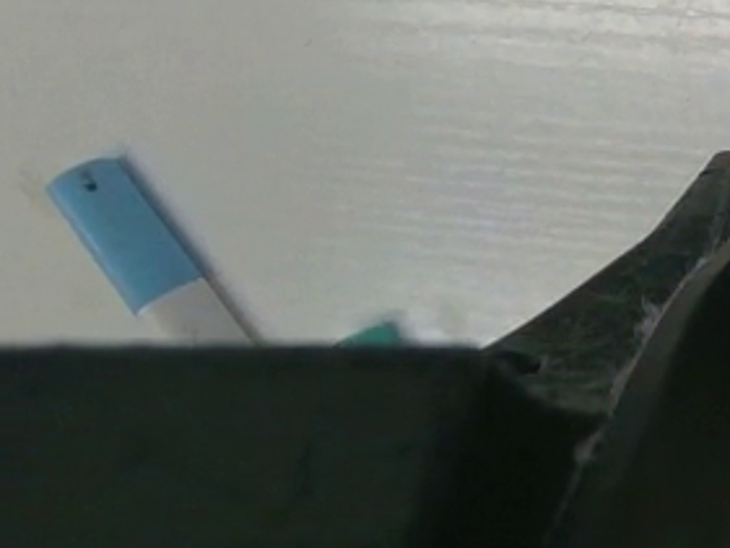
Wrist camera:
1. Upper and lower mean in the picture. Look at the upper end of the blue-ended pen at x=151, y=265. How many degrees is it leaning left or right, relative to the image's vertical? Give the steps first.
Ends: upper x=73, y=168; lower x=227, y=358
Result: 39 degrees left
